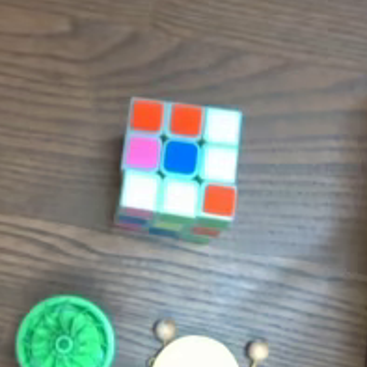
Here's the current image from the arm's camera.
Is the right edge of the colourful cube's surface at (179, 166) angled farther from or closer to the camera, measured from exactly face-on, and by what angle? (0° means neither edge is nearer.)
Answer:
7 degrees farther.
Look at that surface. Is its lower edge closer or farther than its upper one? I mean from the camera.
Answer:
Closer.
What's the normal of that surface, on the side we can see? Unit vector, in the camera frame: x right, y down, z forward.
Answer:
[0.12, -0.26, -0.96]
